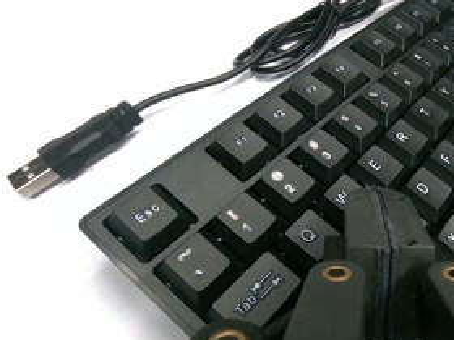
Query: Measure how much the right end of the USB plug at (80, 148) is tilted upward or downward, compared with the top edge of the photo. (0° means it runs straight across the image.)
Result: 33° upward
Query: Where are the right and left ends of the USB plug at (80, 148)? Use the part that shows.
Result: (135, 111) and (15, 190)
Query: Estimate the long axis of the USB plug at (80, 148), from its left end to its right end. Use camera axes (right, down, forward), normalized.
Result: x=0.73, y=-0.65, z=0.23
